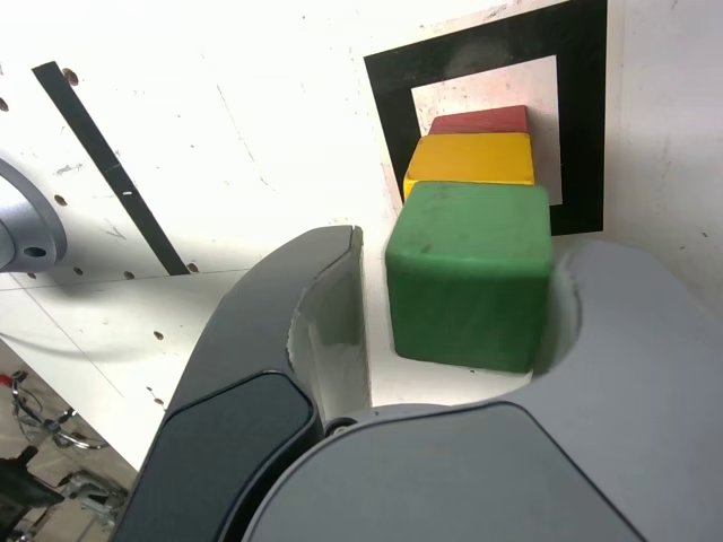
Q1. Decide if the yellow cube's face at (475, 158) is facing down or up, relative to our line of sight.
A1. up

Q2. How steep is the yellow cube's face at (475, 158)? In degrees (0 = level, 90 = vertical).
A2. 90 deg

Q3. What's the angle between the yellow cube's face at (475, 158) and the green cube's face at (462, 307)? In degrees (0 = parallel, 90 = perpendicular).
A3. 87 deg

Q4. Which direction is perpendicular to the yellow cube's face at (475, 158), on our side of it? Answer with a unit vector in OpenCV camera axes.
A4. [-0.14, -0.79, -0.60]

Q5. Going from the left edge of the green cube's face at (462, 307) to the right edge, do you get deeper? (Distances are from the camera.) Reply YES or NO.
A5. NO

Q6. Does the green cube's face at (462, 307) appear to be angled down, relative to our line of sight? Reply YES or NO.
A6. YES

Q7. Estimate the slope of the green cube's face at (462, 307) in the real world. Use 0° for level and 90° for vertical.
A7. 5 deg

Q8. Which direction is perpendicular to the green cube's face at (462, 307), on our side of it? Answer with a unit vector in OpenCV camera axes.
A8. [-0.32, 0.57, -0.76]

